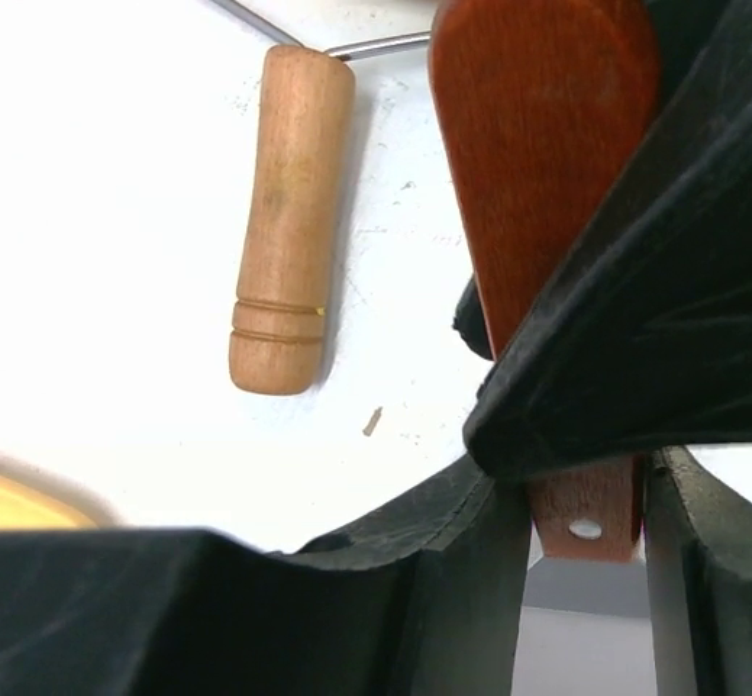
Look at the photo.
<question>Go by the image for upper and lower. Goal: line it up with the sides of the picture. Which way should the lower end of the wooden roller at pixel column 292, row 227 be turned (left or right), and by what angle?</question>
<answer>Turn it 6 degrees right.</answer>
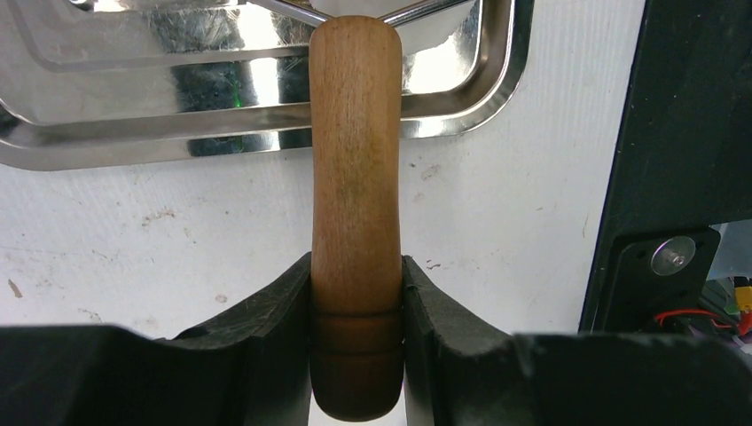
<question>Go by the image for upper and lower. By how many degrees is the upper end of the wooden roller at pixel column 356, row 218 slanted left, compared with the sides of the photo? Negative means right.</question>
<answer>1</answer>
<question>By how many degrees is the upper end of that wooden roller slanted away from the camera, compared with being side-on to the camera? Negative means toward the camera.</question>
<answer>1</answer>
